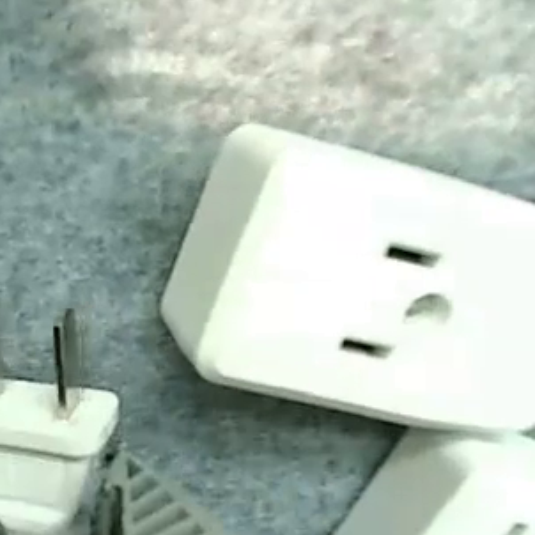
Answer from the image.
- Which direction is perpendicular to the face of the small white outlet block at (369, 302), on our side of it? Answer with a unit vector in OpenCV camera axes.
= (0.31, 0.27, -0.91)
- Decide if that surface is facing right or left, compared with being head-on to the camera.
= Right
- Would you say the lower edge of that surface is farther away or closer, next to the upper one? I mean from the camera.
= Farther away
